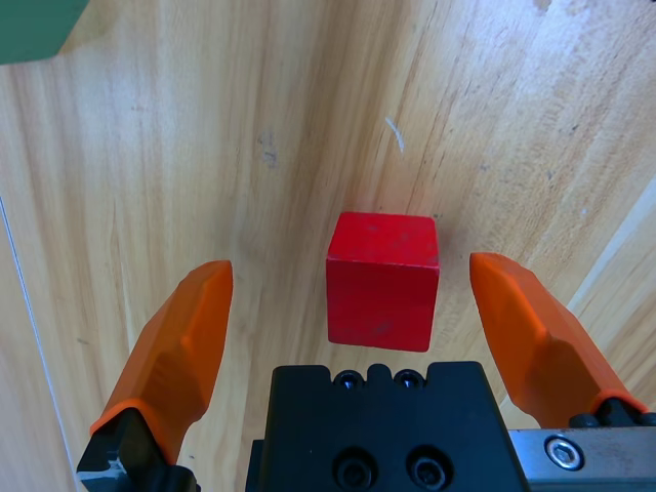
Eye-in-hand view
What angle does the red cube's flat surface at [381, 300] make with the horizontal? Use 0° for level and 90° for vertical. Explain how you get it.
Normal (right, down, forward): (-0.18, 0.49, -0.86)
Up: (-0.17, 0.50, -0.85)
Result: 1°
